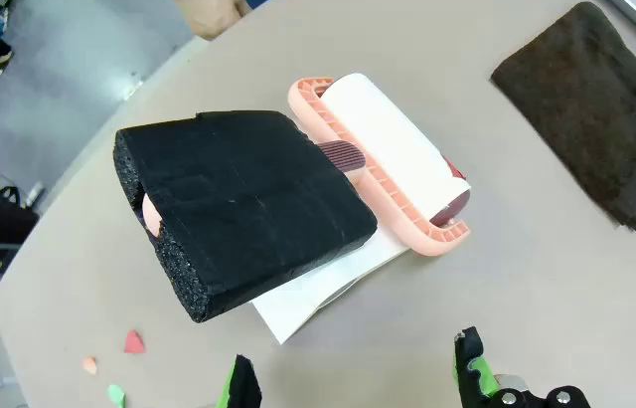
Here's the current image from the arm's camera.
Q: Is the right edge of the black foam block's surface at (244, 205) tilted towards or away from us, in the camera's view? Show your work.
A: Normal (right, down, forward): x=0.41, y=-0.62, z=-0.67
Result: away
